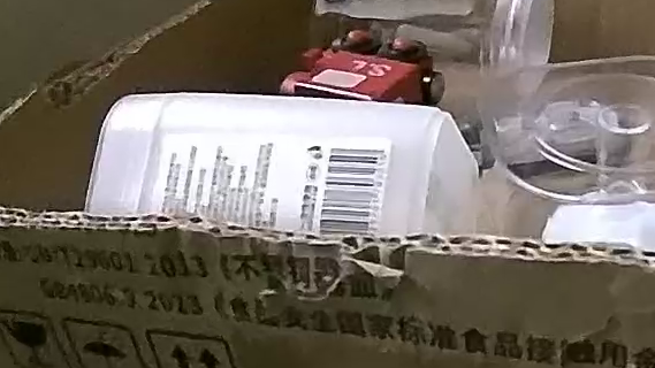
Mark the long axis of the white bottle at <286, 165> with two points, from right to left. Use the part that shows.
<485, 185> and <90, 152>
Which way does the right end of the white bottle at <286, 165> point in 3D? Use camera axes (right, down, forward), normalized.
[0.94, 0.10, -0.33]
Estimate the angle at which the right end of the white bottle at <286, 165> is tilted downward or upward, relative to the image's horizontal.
5 degrees downward
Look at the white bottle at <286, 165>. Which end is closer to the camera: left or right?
The right end
